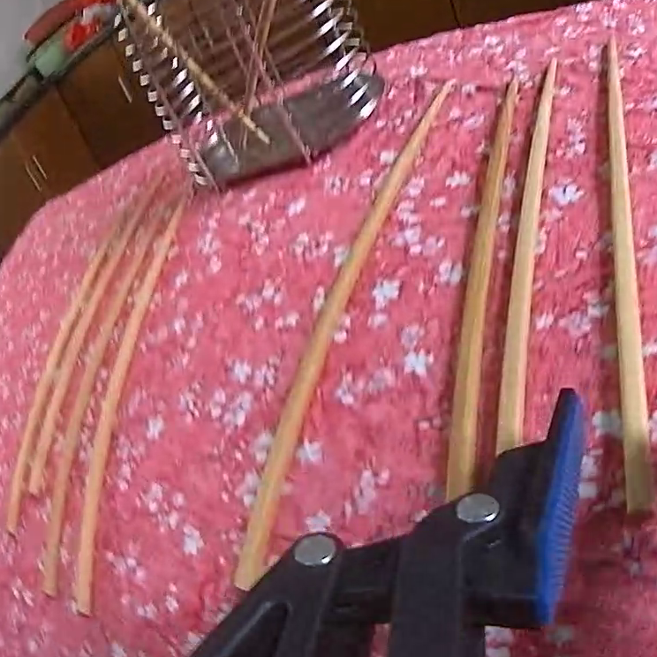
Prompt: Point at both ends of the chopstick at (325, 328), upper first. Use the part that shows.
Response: (452, 80) and (245, 590)

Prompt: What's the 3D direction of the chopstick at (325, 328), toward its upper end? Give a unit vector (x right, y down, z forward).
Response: x=0.36, y=-0.80, z=0.47

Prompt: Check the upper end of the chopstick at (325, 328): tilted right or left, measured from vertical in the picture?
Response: Right.

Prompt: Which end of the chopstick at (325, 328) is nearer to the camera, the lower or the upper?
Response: Lower.

